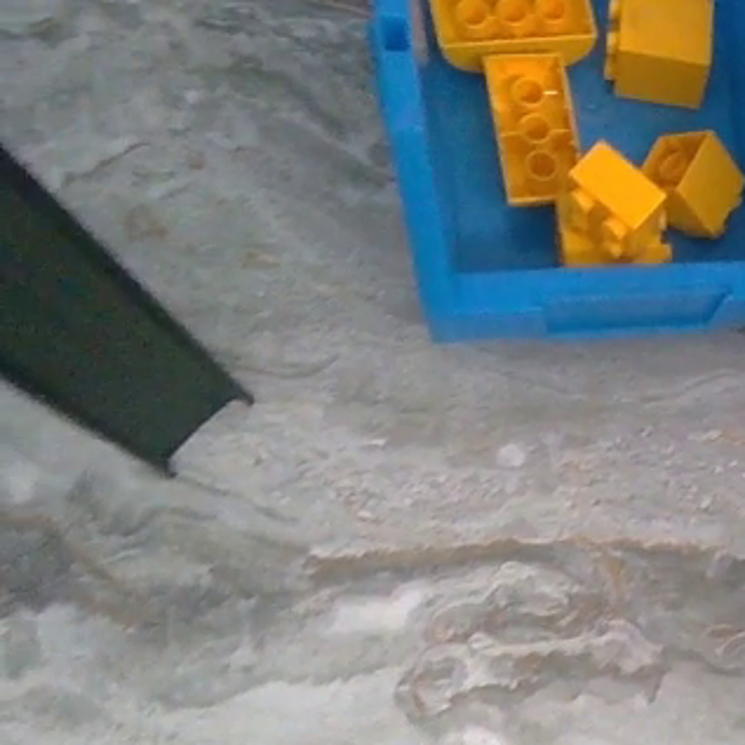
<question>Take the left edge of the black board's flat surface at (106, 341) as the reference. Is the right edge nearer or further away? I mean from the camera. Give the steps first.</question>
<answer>Normal (right, down, forward): x=0.69, y=0.65, z=-0.31
Result: Further away</answer>
